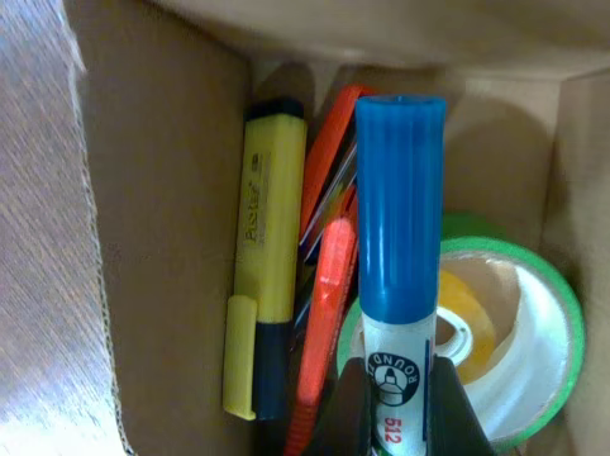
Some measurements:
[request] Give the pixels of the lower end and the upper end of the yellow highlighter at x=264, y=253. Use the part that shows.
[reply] x=250, y=420 and x=277, y=96
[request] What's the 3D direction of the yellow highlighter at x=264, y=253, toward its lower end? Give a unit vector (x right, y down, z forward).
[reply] (-0.08, 1.00, 0.02)
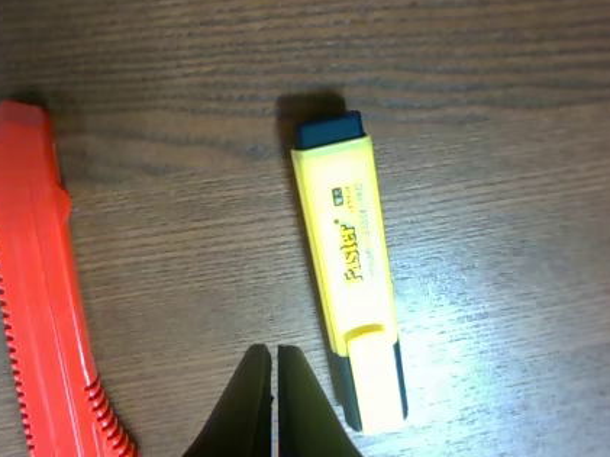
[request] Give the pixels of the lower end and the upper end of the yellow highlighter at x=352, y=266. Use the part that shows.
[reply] x=382, y=432 and x=324, y=116
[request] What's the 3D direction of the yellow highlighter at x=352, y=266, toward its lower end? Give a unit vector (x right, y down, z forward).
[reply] (0.19, 0.92, 0.34)
